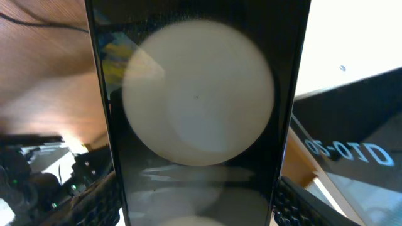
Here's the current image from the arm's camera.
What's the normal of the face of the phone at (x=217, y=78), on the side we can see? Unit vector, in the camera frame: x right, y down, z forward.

x=0.01, y=0.36, z=-0.93

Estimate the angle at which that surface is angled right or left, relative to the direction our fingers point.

Right by 1 degree.

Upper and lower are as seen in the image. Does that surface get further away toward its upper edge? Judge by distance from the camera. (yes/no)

No.

